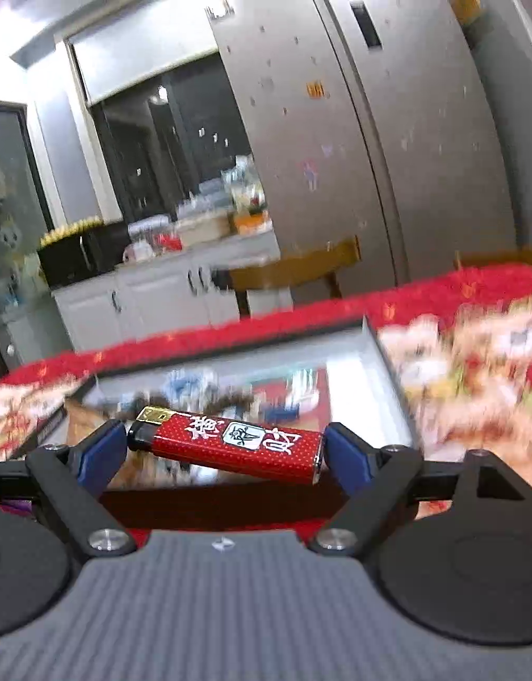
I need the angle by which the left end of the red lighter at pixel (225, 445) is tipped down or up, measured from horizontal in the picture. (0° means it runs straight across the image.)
up by 11°

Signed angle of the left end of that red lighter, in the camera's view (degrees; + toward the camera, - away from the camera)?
-7

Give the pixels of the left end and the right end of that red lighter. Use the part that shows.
(130, 425) and (321, 461)

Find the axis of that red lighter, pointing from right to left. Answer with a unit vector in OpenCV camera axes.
x=-0.99, y=-0.15, z=0.07

